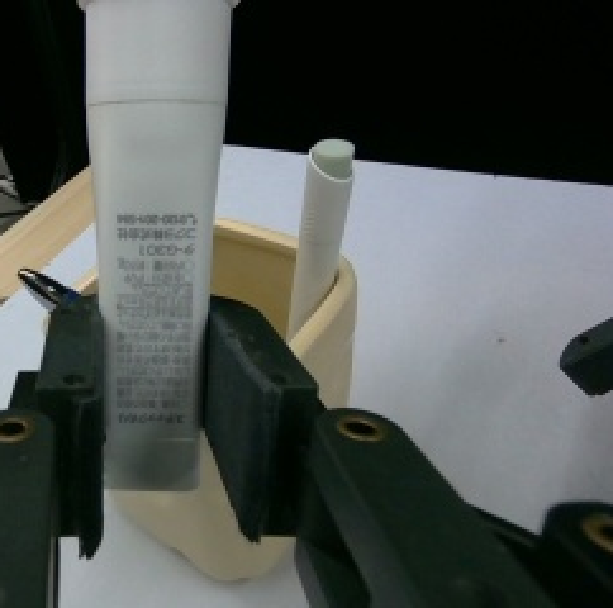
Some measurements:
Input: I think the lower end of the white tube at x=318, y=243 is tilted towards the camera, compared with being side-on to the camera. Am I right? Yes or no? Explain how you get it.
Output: Ends: lower x=298, y=340; upper x=338, y=140
Axis, upper to lower (right, down, forward): x=-0.14, y=0.74, z=0.66
Result: No
